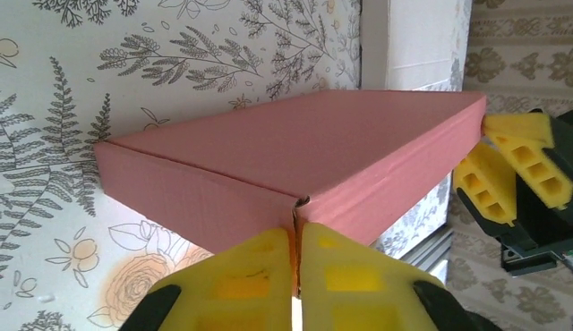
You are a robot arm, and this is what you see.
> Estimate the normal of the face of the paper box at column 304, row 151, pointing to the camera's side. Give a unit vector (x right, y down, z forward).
x=-0.05, y=-0.94, z=-0.33
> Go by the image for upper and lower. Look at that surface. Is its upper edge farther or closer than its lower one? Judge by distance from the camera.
farther
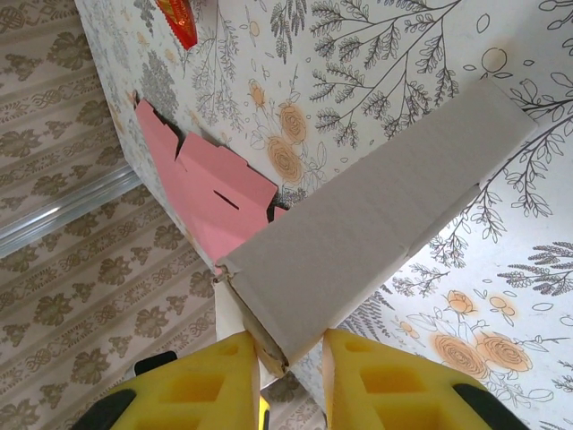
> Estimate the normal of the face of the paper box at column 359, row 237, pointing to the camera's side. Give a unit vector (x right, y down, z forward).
x=0.19, y=-0.42, z=-0.89
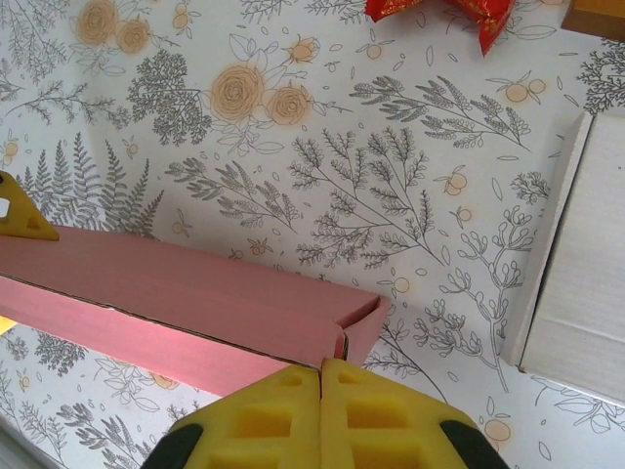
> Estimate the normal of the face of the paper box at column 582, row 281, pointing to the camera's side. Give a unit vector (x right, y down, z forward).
x=-0.28, y=-0.06, z=-0.96
